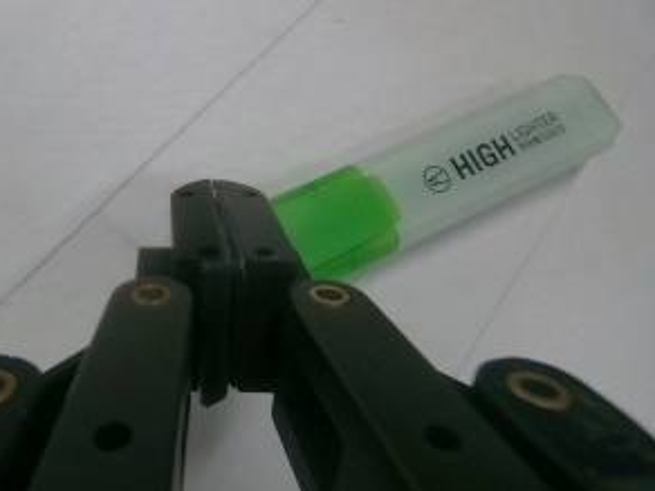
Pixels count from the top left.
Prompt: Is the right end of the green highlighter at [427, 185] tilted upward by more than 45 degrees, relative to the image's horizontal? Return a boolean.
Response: false

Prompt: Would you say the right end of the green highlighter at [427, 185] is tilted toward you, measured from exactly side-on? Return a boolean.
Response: false

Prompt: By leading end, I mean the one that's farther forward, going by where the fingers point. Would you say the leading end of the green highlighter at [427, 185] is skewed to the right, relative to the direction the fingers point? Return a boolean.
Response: true

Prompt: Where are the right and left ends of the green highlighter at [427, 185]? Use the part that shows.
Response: [609, 102] and [291, 247]

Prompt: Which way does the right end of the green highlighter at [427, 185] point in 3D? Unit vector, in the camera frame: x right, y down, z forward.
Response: x=0.79, y=-0.38, z=0.48

